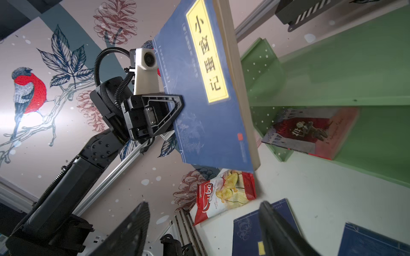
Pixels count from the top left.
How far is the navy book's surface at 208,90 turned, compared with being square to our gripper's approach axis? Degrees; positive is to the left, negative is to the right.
43
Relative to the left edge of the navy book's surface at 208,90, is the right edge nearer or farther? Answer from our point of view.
nearer
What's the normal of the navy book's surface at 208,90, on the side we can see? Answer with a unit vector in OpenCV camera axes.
x=-0.68, y=0.27, z=-0.68
